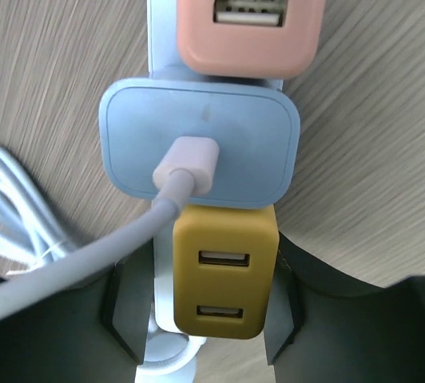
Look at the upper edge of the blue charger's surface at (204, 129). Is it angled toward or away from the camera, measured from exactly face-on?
Toward

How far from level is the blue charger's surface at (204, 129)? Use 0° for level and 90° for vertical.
17 deg

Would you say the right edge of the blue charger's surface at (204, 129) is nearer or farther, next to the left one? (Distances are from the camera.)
Nearer

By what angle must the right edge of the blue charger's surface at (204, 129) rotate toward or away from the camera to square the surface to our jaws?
Turn it away from the camera by 8 deg

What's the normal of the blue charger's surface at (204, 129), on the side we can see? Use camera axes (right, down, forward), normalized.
(-0.15, 0.39, -0.91)

